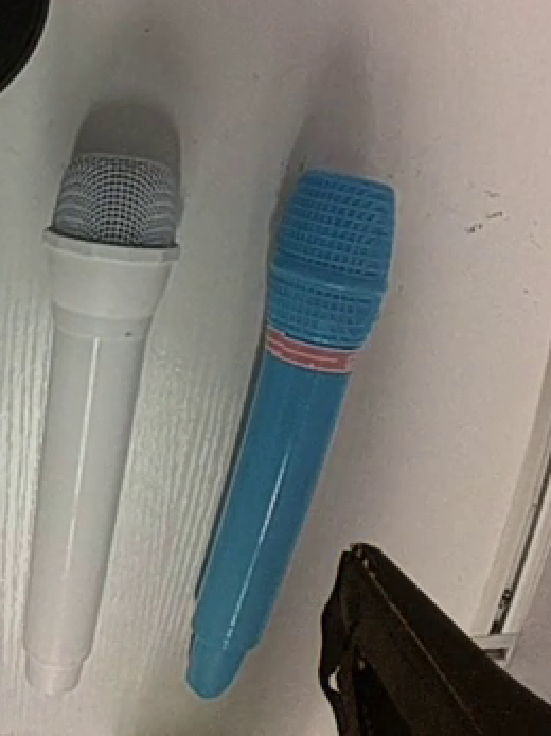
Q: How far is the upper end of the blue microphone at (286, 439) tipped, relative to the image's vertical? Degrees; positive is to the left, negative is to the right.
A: -17
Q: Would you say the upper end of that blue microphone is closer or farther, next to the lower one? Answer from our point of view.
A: Closer.
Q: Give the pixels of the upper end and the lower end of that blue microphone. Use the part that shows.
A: (353, 177) and (197, 695)
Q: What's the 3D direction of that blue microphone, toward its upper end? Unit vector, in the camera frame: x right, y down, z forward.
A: x=0.24, y=-0.92, z=-0.30
